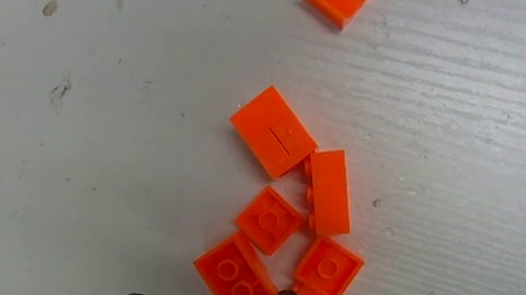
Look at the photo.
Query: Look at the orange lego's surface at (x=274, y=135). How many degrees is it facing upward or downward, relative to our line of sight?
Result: 4° up
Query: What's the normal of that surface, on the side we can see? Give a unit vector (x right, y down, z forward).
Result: x=-0.13, y=-0.04, z=-0.99
